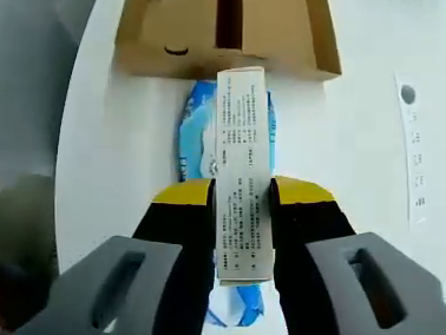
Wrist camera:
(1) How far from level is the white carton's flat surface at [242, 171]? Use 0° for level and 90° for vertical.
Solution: 14°
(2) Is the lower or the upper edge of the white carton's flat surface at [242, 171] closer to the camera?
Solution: the lower edge
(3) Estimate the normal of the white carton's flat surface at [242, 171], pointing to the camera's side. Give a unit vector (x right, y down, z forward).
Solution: (-0.11, -0.18, -0.98)
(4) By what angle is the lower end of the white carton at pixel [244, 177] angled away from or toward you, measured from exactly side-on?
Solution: 10° toward me
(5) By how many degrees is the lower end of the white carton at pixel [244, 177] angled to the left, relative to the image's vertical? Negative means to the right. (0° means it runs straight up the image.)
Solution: -1
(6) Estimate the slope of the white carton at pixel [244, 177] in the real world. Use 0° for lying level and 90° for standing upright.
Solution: 9°
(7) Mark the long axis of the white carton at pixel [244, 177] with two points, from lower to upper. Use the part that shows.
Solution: [246, 283] and [242, 68]
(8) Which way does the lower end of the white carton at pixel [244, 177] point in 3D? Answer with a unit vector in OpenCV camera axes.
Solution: (-0.02, 0.98, -0.19)
